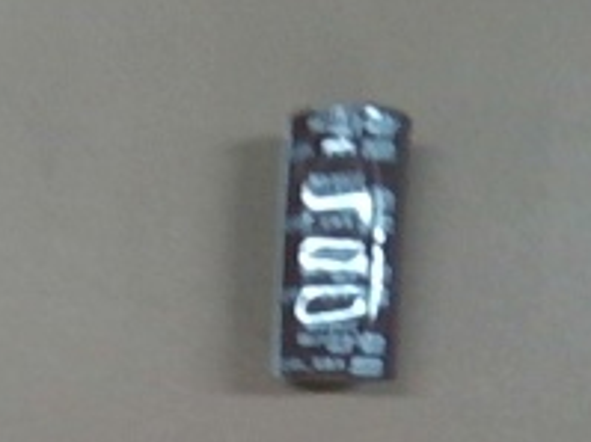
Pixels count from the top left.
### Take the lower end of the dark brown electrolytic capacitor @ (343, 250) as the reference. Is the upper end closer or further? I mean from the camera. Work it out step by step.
Ends: upper (354, 105); lower (332, 387)
Axis, lower to upper (right, down, forward): x=0.05, y=-0.98, z=0.17
Result: further

